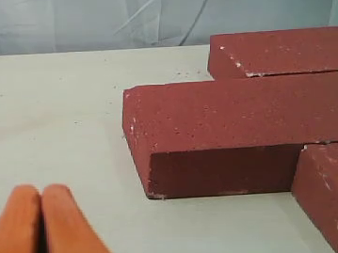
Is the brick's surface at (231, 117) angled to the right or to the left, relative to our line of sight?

Right.

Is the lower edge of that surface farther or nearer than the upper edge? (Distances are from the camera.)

Nearer.

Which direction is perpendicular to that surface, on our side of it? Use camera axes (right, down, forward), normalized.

[0.08, -0.85, -0.53]

